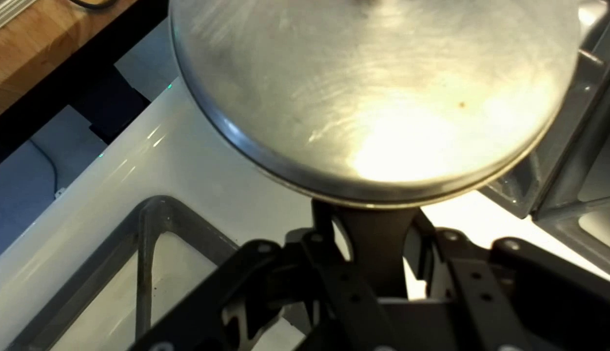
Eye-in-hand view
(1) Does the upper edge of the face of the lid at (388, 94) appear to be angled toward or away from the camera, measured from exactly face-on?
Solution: away
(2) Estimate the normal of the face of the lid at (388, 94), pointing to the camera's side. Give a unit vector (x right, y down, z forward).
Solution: (0.06, -0.12, -0.99)
